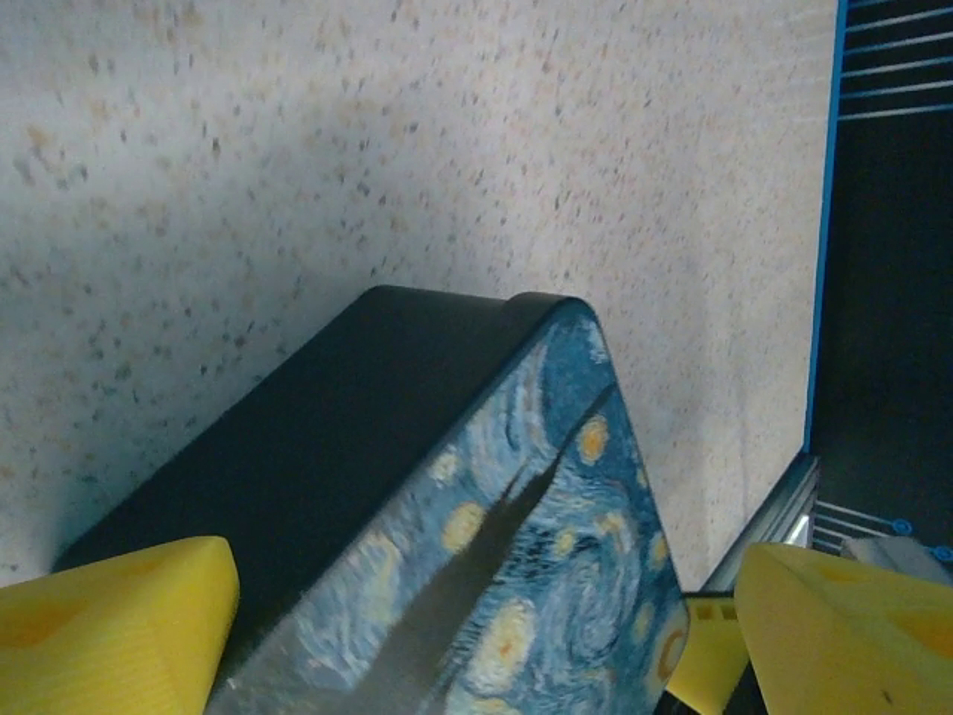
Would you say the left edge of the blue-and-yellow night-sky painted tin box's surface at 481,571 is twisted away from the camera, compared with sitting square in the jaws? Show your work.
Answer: Normal (right, down, forward): [0.71, 0.16, -0.68]
Line between the fingertips: [1.00, 0.00, -0.02]
Result: no
